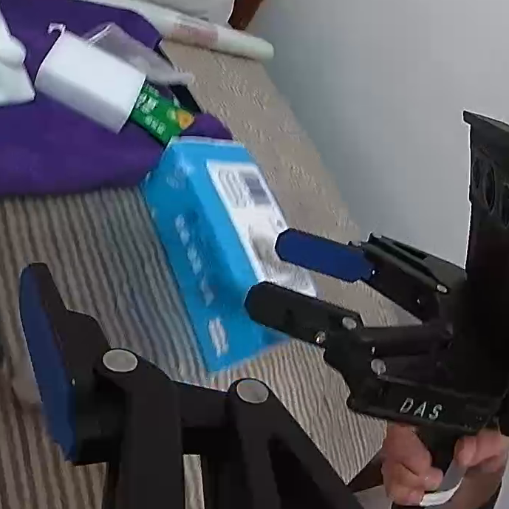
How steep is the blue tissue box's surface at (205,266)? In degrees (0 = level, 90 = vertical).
86 deg
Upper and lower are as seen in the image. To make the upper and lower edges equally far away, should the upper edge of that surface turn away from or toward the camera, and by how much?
Turn it 11 deg away from the camera
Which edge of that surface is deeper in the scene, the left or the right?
The left edge
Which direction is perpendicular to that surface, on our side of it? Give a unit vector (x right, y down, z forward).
[-0.64, 0.14, -0.76]
